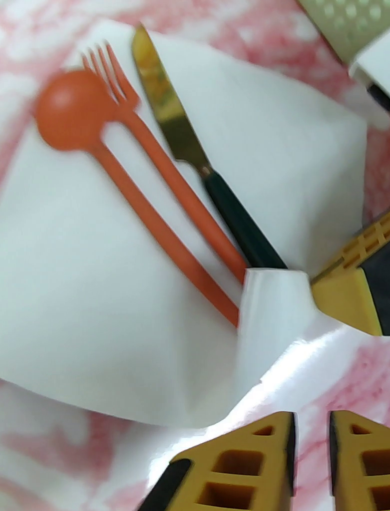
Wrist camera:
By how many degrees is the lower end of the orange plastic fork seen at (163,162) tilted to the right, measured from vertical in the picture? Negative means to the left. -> 33
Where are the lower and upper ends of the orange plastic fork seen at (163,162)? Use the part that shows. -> (246,280) and (94,46)
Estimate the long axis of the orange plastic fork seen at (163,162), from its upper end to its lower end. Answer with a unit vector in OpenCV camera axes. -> [0.60, 0.80, -0.03]
